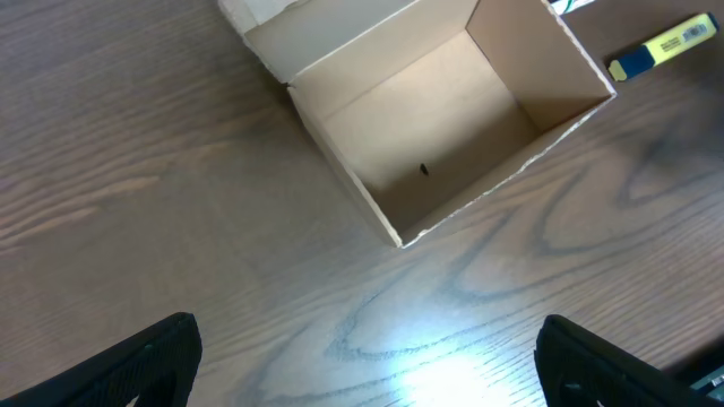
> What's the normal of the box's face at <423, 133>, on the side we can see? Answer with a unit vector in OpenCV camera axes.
[0.03, -0.09, -1.00]
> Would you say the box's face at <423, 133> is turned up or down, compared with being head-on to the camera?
Up
